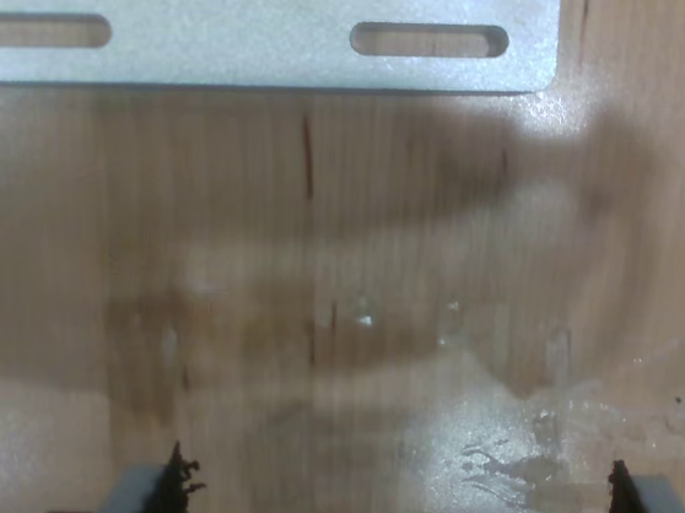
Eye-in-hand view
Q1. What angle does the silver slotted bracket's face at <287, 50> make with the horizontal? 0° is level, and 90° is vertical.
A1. 4°

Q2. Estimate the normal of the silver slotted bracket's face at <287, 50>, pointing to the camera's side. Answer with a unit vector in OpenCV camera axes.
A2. x=0.03, y=0.24, z=-0.97

